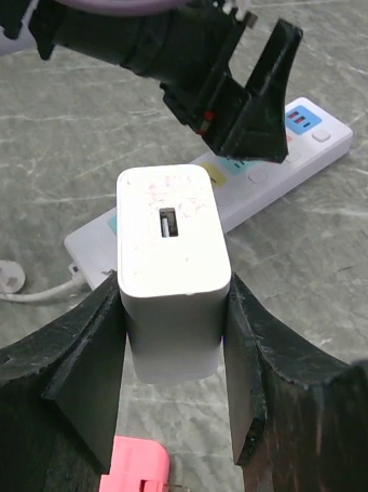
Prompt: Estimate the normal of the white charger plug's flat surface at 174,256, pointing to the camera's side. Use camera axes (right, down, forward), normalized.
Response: x=0.00, y=-0.64, z=-0.77

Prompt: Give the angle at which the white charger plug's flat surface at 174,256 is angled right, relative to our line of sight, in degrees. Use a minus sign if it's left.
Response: -1

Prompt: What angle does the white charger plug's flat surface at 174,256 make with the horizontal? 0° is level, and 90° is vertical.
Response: 10°

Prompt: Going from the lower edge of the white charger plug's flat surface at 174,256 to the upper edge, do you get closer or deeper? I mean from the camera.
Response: Deeper

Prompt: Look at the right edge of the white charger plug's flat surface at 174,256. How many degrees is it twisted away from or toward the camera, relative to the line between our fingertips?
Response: 1° away from the camera

